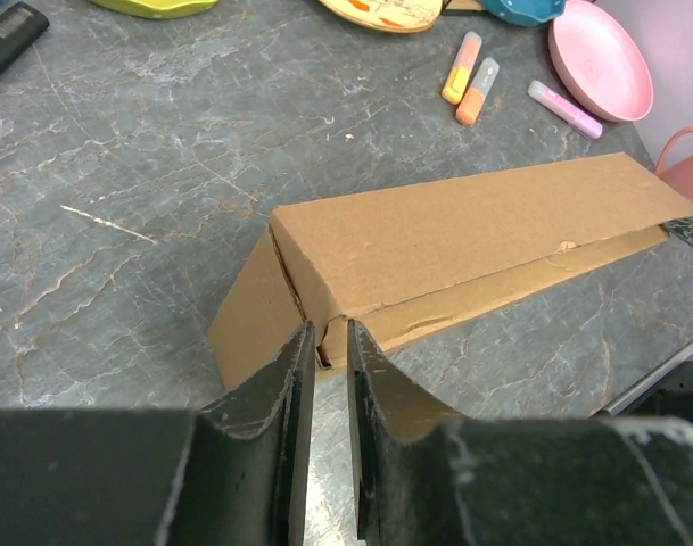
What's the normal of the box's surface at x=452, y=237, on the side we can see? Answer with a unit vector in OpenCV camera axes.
[0.25, -0.63, -0.74]
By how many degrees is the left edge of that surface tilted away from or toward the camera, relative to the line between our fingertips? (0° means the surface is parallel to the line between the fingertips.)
Toward by 13°.
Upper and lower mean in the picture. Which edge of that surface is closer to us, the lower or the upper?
Lower.
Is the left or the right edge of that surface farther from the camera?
Right.
